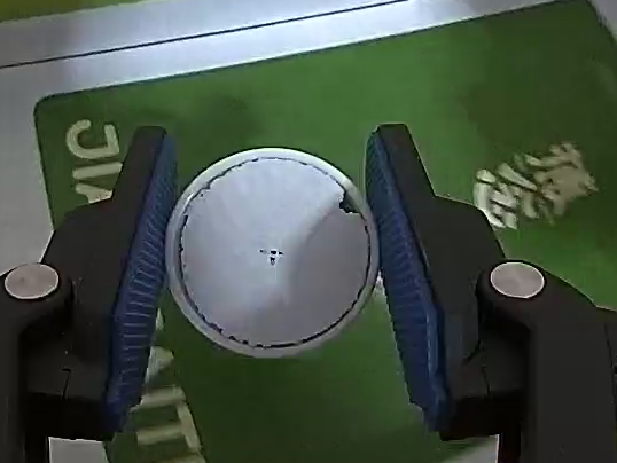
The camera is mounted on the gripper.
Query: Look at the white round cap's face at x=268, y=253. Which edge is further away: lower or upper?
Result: Upper.
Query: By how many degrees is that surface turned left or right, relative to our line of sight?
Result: 5 degrees right.
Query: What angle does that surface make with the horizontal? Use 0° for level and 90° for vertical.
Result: 8 degrees.
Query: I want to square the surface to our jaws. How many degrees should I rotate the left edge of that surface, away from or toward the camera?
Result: Turn it 3 degrees away from the camera.
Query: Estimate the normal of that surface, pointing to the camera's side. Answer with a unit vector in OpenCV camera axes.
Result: x=0.13, y=-0.24, z=-0.96
